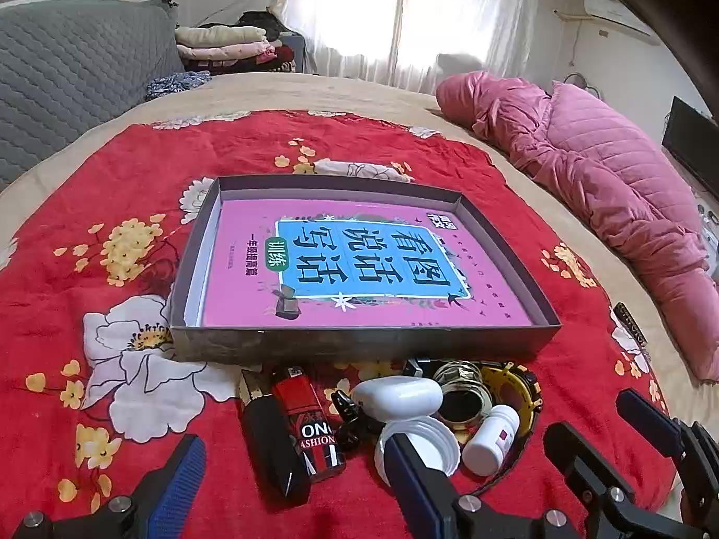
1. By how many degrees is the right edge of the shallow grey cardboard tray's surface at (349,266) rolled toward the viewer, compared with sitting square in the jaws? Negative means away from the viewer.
-2
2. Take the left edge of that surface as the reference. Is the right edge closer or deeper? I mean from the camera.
deeper
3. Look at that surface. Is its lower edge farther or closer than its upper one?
closer
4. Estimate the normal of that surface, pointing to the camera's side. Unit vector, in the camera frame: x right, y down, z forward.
x=0.19, y=-0.77, z=-0.61
